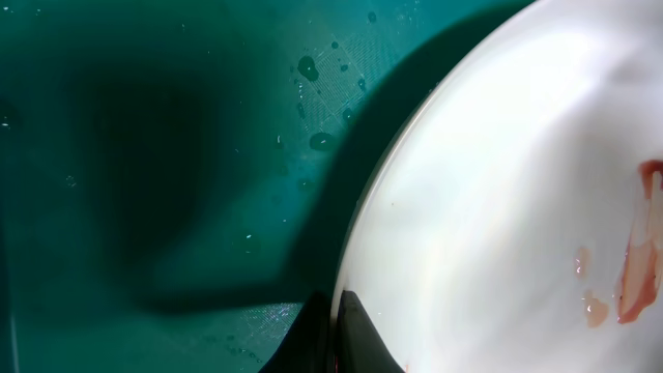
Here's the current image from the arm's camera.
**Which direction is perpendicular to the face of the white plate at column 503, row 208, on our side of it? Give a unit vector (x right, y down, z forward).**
[0.26, 0.24, -0.94]

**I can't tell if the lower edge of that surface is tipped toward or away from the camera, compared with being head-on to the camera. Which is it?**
away

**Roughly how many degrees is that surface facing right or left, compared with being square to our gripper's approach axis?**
right by 16°

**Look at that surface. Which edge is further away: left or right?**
right

